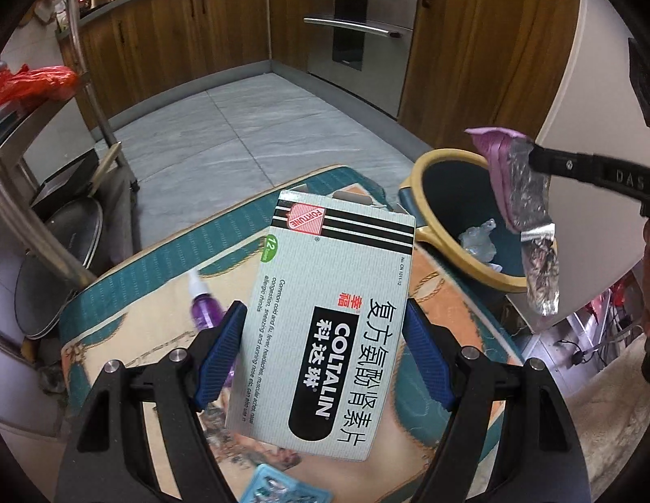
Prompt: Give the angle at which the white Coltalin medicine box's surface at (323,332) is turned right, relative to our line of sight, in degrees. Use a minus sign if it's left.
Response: 0

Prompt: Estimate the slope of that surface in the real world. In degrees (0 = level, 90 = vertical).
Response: 18°

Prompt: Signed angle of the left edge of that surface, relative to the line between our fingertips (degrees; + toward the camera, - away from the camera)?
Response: -1

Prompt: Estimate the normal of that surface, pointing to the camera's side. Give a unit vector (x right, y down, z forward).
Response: [0.01, -0.26, -0.97]

